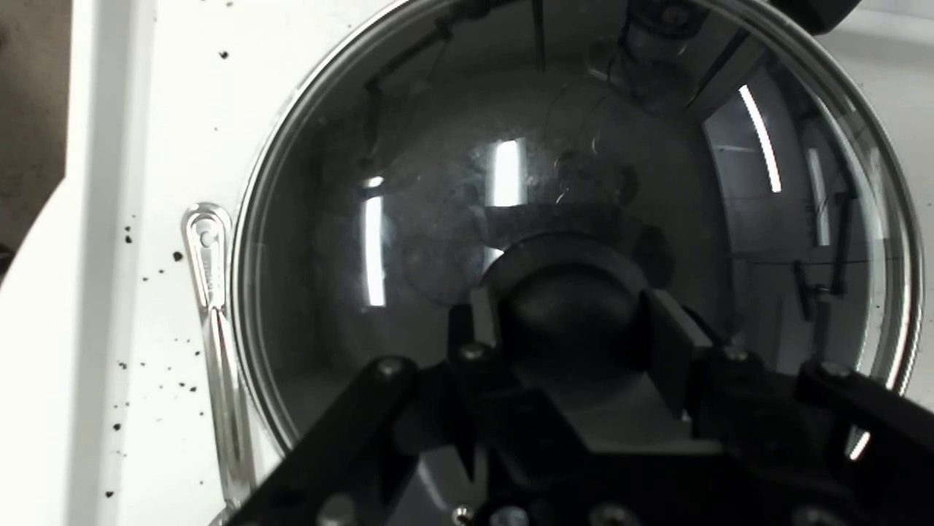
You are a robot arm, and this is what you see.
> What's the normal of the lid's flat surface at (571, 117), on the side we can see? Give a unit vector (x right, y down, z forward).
(-0.07, 0.06, -1.00)
